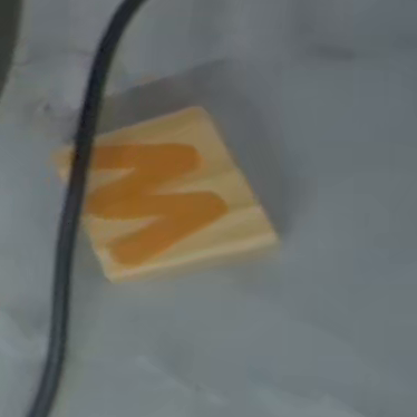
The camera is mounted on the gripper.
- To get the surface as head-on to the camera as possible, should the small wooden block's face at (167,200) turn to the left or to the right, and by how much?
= Turn it right by 3 deg
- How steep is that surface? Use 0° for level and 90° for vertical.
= 1 deg
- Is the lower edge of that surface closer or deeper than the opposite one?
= Closer
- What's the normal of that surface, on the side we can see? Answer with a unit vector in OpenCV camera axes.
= [-0.02, -0.16, -0.99]
